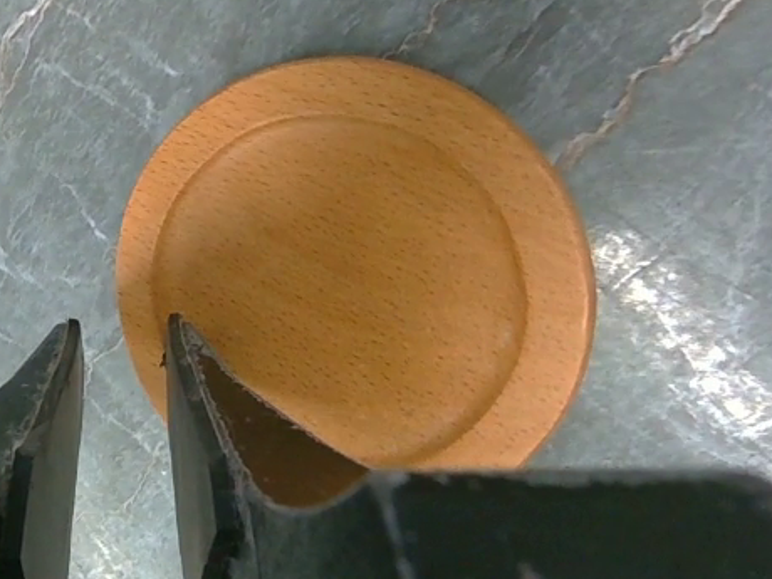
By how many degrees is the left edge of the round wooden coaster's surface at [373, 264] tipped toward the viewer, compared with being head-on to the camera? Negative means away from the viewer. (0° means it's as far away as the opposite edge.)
-10
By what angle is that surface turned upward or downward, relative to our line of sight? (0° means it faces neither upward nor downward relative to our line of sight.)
6° down
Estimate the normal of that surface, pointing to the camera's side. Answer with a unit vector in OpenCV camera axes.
[-0.15, 0.14, -0.98]
